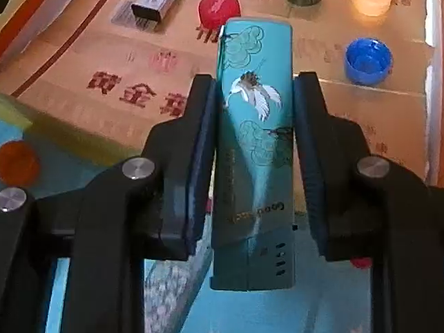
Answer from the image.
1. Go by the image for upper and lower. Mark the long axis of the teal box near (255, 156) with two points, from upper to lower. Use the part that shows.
(256, 18) and (253, 291)
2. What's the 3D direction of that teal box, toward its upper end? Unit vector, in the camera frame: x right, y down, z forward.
[0.04, -0.98, 0.19]
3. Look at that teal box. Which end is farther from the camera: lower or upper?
upper
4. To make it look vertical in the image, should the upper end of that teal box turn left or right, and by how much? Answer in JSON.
{"turn": "left", "degrees": 1}
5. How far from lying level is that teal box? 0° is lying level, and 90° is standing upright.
12 degrees
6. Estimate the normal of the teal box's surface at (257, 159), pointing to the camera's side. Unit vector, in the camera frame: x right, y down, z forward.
[0.00, -0.19, -0.98]
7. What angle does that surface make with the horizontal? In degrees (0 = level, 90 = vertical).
13 degrees
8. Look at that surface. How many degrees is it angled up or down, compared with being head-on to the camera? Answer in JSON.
{"direction": "up", "degrees": 12}
